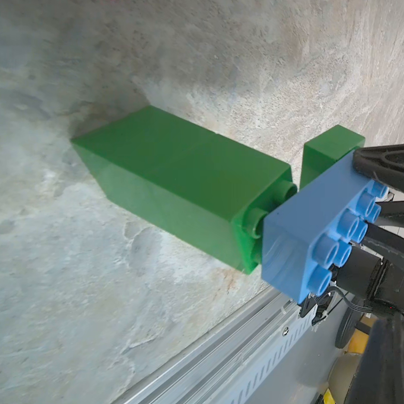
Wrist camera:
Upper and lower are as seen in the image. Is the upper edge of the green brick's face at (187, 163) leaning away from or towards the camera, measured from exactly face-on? away from the camera
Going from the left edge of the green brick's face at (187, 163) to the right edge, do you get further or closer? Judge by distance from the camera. closer
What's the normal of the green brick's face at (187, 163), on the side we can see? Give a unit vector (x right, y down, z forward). [-0.24, -0.67, -0.70]
